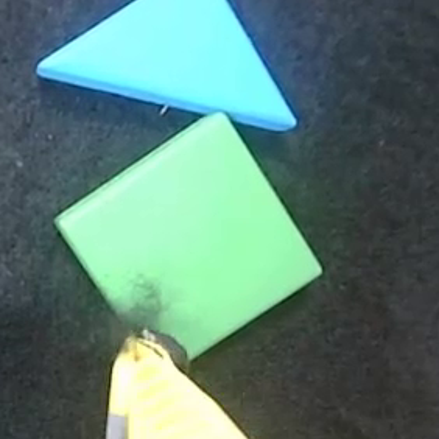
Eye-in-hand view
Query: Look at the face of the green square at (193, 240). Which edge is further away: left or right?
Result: the right edge
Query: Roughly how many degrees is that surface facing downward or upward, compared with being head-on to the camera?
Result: 4 degrees downward
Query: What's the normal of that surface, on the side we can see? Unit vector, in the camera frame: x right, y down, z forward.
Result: x=0.31, y=0.05, z=-0.95
